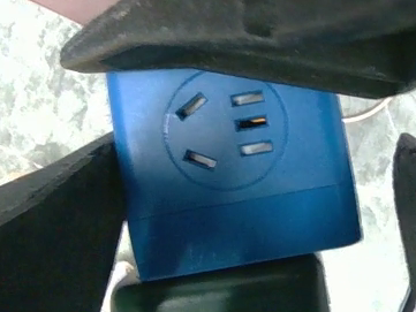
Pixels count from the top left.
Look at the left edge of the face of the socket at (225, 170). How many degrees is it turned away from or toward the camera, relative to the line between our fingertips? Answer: 1° away from the camera.
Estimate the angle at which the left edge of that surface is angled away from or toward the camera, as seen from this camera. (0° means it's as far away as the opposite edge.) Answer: 8° away from the camera.
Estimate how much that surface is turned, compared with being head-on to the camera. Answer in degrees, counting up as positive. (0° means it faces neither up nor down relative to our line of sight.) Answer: -7
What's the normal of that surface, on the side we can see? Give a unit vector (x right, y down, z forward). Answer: x=-0.17, y=0.10, z=-0.98
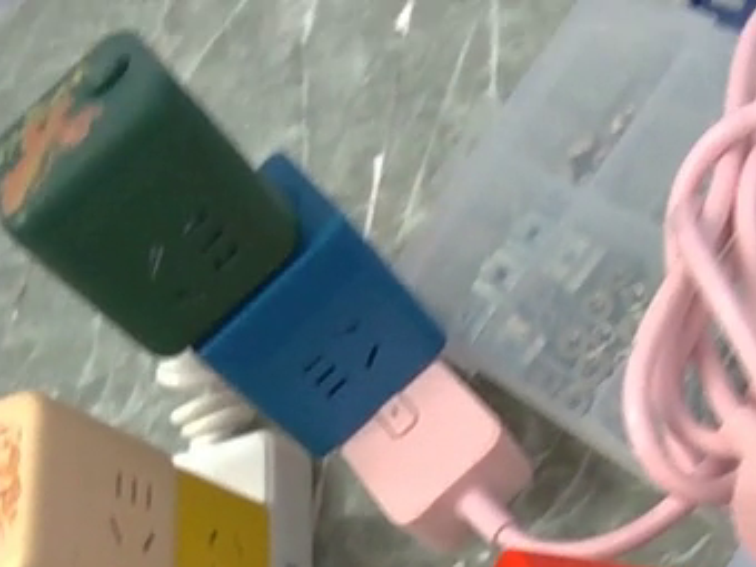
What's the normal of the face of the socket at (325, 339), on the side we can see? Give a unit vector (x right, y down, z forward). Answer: x=0.45, y=0.41, z=-0.79
